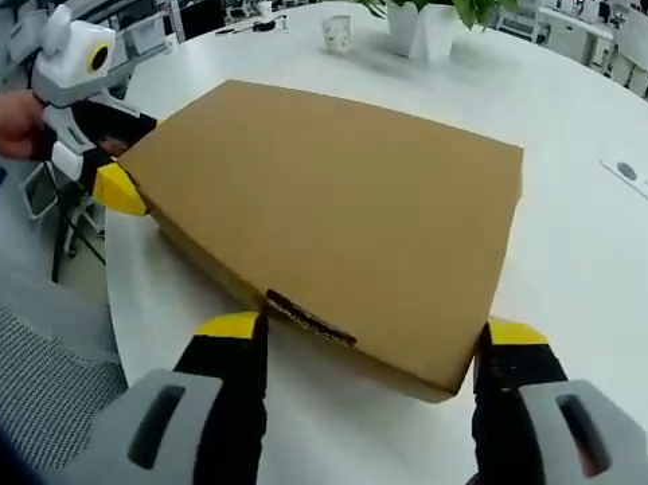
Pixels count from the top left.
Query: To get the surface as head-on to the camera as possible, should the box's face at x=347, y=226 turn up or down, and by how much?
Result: Turn it 38° down.
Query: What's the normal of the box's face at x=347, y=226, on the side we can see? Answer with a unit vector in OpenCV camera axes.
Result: x=-0.15, y=-0.56, z=-0.81
